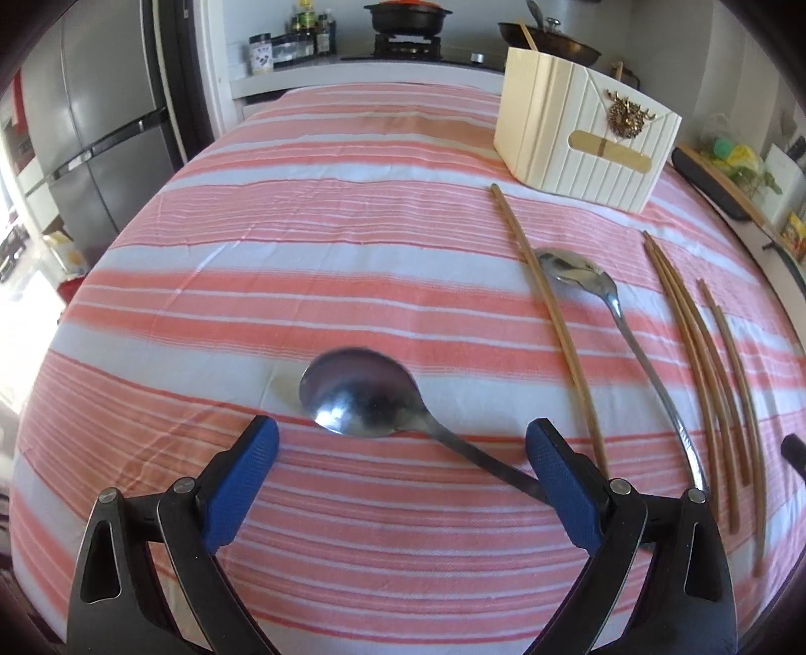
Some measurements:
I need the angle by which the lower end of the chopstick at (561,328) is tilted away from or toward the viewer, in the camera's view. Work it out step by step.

Ends: lower (605,480); upper (491,184)
Axis, upper to lower (right, down, forward): (0.06, 0.82, -0.57)
Result: 37 degrees toward.

